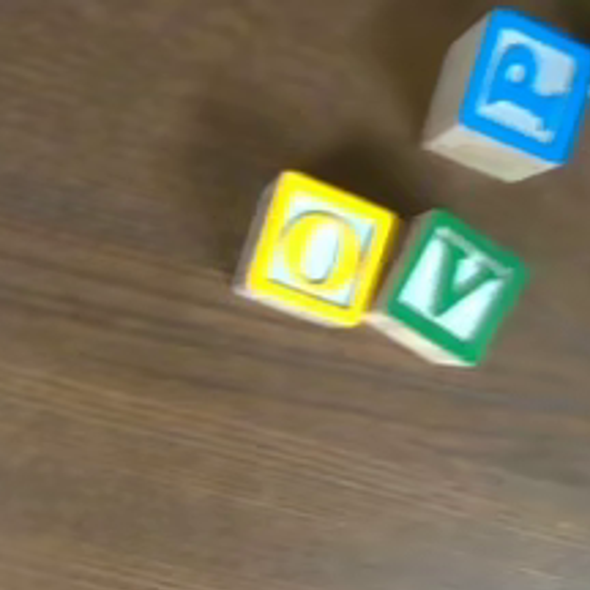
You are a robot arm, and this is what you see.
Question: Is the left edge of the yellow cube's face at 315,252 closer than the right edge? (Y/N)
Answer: Y

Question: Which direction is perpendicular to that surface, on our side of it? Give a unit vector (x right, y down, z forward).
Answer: [0.15, -0.07, -0.99]

